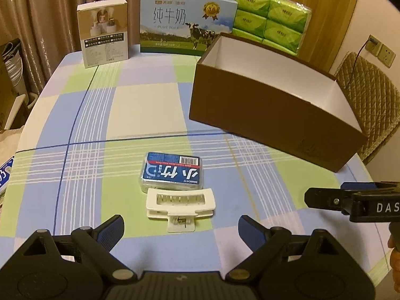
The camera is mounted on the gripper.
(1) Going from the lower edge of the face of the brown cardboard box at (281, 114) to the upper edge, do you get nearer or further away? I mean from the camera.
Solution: nearer
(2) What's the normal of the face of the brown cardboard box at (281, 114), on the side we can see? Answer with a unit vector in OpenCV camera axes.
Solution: [-0.27, 0.71, -0.65]
